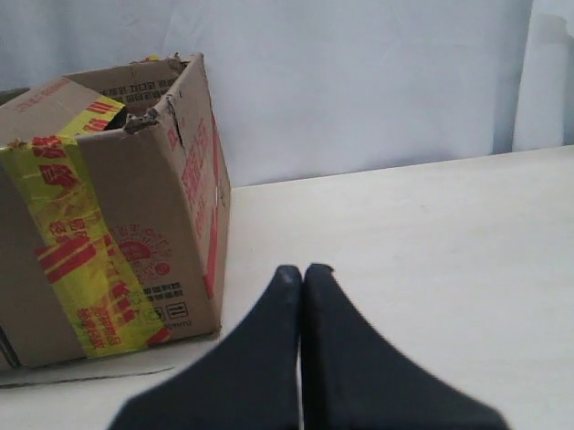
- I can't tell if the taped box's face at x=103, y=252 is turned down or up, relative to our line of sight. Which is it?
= Down
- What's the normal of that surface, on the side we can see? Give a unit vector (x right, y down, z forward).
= x=0.13, y=0.52, z=-0.85
